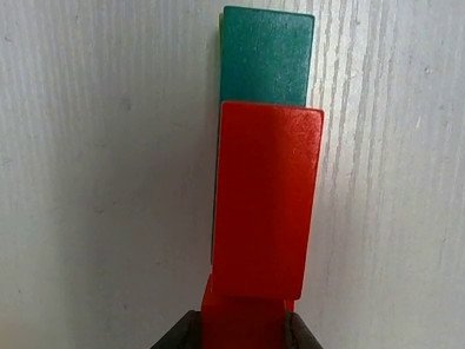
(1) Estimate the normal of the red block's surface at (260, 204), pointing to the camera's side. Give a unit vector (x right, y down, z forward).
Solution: x=-0.07, y=0.18, z=-0.98
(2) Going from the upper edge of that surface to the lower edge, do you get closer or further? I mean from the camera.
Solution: further
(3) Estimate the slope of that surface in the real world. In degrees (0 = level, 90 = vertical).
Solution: 3°
